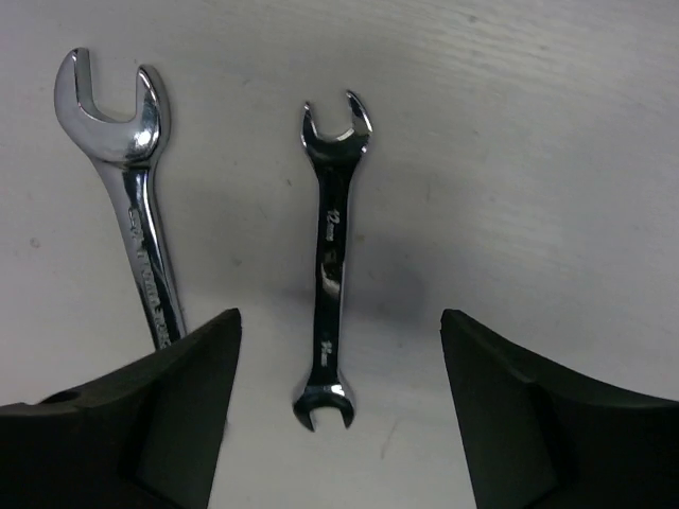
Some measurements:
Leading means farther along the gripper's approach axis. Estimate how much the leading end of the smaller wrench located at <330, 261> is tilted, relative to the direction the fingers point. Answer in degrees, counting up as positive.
66
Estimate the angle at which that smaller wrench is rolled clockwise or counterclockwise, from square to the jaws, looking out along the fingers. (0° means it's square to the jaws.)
Clockwise by 4 deg.
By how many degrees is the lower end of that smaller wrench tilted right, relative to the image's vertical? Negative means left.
-3
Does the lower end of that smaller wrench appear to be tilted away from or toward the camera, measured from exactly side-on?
Away from the camera.
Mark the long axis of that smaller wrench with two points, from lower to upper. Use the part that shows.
<322, 431> and <338, 91>
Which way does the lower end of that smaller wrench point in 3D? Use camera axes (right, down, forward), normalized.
x=-0.05, y=0.91, z=0.40
